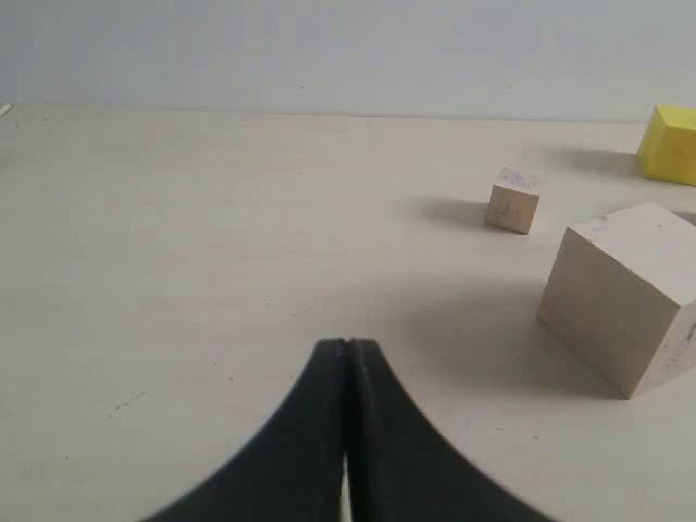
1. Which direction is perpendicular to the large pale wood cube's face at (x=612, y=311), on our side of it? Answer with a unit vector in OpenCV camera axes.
x=-0.88, y=0.25, z=-0.39
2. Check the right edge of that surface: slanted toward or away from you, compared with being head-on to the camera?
Toward me.
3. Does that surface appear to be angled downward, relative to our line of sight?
Yes.
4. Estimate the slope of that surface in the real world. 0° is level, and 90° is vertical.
90 degrees.
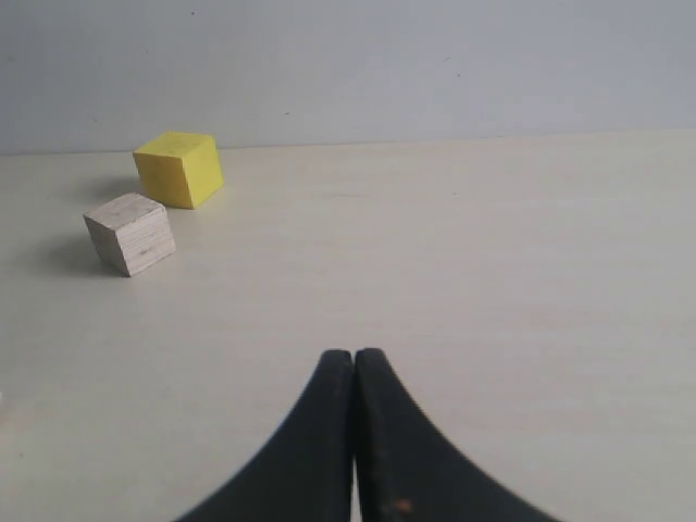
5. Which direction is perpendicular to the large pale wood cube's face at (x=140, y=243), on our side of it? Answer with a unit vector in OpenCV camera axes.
x=0.79, y=0.32, z=-0.51
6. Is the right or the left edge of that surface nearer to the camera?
The left edge.
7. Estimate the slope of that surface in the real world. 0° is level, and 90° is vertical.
89 degrees.
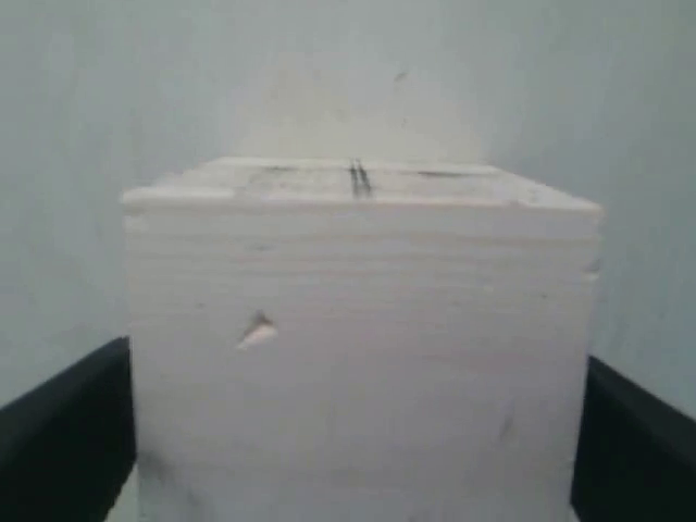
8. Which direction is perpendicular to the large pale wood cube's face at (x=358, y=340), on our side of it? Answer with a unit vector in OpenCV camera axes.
x=-0.02, y=0.26, z=-0.97
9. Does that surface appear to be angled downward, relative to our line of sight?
Yes.
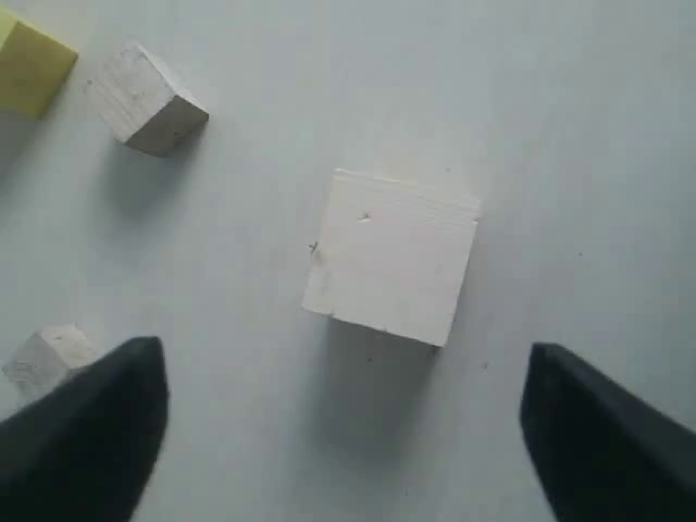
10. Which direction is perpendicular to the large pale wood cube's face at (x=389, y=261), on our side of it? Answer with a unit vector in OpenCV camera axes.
x=-0.19, y=0.01, z=-0.98
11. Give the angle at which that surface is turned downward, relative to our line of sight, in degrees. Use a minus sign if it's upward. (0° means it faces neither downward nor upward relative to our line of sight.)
0
